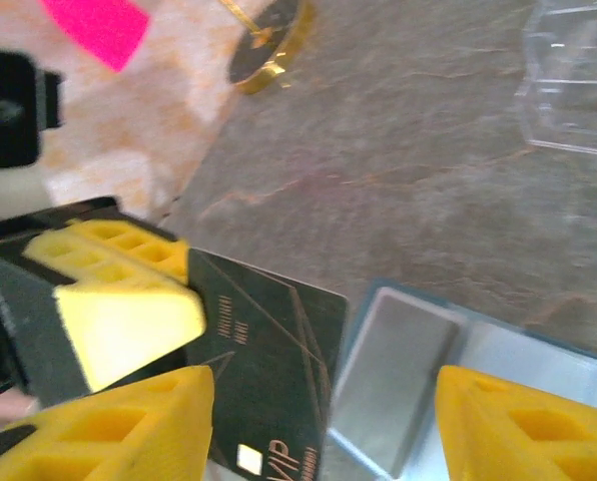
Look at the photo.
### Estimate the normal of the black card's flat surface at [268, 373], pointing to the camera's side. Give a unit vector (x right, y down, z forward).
x=-0.44, y=0.28, z=-0.86

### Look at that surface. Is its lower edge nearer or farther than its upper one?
farther

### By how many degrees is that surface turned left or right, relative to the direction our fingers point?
23° left

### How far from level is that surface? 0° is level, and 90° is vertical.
44°

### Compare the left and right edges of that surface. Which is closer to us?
the right edge

